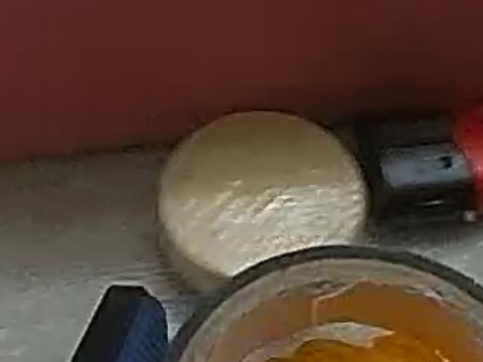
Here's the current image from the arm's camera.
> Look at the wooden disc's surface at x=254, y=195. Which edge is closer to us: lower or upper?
the lower edge
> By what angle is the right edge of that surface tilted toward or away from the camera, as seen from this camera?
1 degree away from the camera
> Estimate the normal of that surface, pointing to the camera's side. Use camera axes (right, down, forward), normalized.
(0.01, -0.50, -0.86)
